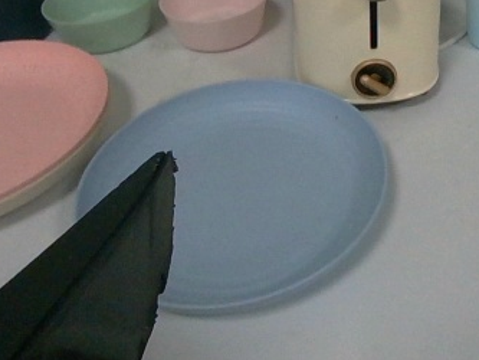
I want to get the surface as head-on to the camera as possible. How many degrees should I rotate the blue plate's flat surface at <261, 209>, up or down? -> turn it 42° down
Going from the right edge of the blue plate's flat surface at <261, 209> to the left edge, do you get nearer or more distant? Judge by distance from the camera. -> more distant
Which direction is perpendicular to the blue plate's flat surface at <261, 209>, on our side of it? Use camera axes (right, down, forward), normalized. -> x=-0.13, y=-0.70, z=-0.70
